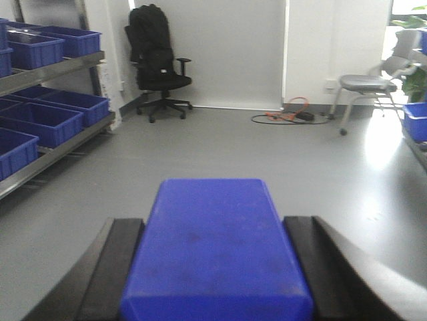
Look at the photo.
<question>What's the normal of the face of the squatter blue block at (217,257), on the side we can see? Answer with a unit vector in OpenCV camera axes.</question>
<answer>x=-0.02, y=-0.90, z=-0.43</answer>
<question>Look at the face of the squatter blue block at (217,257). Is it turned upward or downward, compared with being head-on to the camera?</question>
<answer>Up.</answer>
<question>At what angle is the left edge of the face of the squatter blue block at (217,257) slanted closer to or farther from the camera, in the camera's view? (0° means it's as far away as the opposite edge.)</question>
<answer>Farther by 1 degree.</answer>
